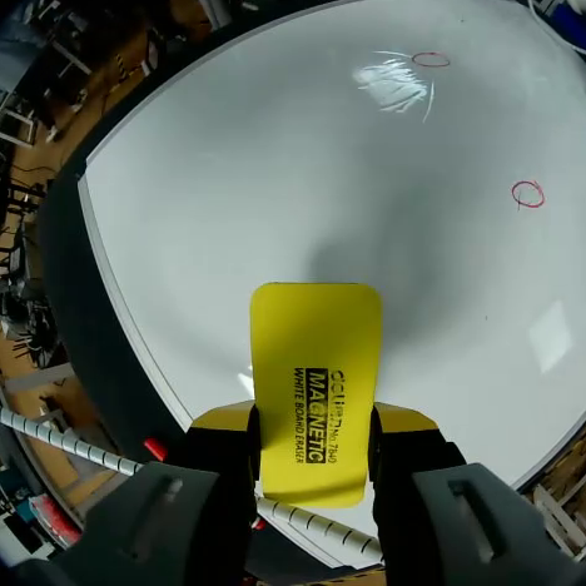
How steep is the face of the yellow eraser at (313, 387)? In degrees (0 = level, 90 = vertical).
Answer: 5 deg
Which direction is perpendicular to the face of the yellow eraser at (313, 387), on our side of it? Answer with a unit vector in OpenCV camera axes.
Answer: (-0.09, -0.01, -1.00)
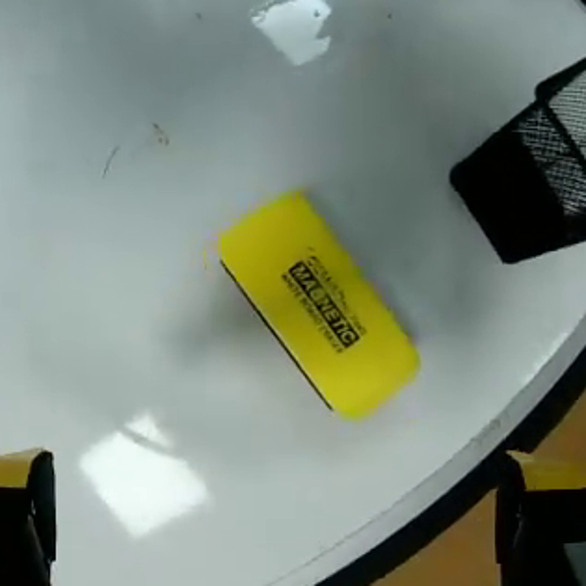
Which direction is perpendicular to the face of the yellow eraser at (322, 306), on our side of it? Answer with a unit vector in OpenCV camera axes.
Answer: (0.09, -0.11, -0.99)
